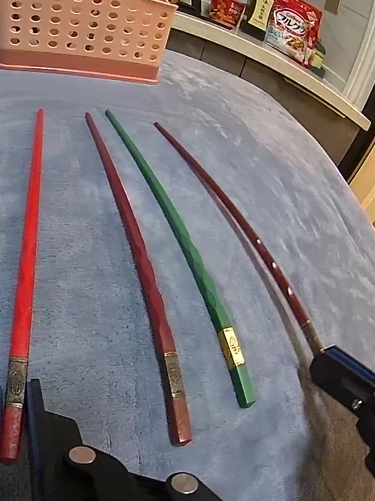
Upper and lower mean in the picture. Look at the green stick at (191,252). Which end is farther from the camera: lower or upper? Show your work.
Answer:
Ends: upper (105,110); lower (249,406)
Axis, lower to upper (right, down, forward): (-0.39, -0.78, 0.49)
Result: The upper end.
